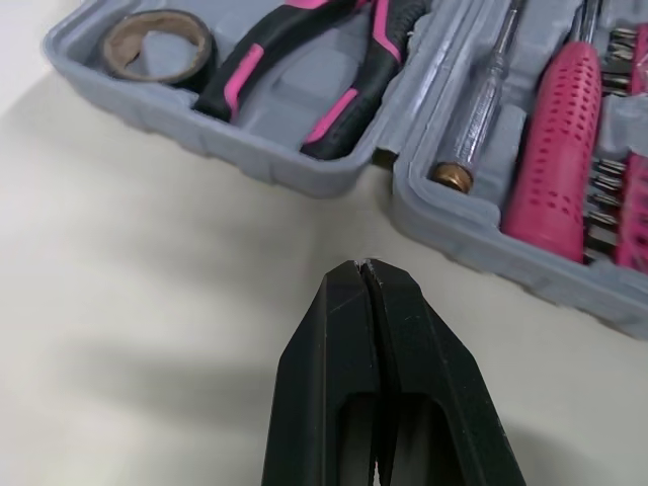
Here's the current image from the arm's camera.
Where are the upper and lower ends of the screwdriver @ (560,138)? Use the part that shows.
(585,0) and (539,256)
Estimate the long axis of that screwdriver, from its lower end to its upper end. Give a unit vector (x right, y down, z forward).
(0.39, -0.82, 0.42)
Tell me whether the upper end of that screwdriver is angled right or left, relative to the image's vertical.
Right
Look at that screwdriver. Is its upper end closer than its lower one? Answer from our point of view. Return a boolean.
False
